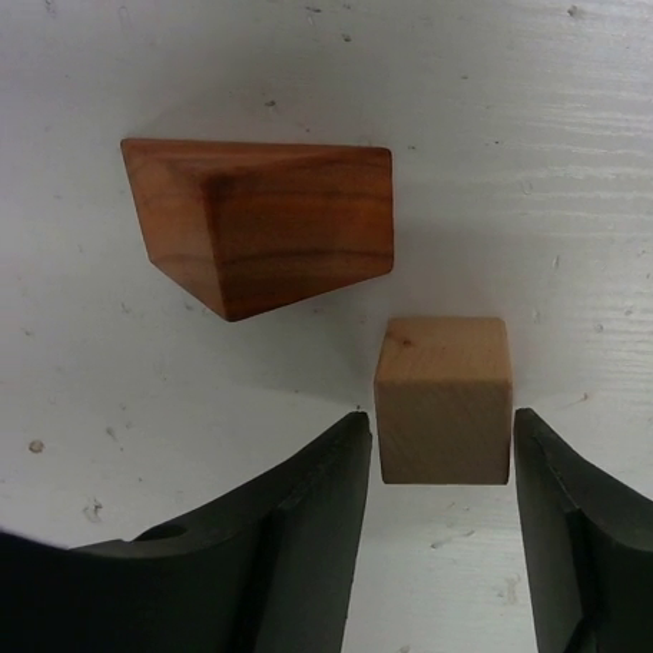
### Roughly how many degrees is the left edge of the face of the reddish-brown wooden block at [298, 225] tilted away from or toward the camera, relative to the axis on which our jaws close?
toward by 44 degrees

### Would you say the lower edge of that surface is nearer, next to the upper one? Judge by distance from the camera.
no

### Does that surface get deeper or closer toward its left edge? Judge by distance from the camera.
closer

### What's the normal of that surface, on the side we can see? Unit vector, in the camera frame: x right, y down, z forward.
(0.54, 0.34, -0.77)

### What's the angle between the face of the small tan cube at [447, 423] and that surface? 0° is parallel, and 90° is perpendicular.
45 degrees

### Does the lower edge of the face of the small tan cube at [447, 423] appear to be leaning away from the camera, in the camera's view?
yes

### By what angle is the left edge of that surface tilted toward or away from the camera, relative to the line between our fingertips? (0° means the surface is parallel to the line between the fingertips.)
0 degrees

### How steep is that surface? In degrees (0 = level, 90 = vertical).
5 degrees

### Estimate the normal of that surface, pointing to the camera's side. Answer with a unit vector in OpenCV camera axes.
(-0.21, 0.39, -0.90)

